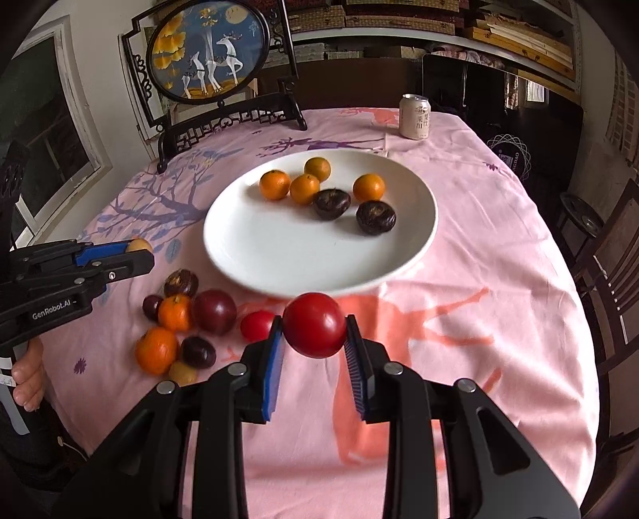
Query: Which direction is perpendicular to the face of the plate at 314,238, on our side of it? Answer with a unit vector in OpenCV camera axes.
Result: x=-0.12, y=-0.63, z=-0.76
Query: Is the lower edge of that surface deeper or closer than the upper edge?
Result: closer
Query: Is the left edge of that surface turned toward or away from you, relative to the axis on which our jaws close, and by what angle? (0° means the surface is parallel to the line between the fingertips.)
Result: 8 degrees away
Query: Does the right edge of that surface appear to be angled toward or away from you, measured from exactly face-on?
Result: toward
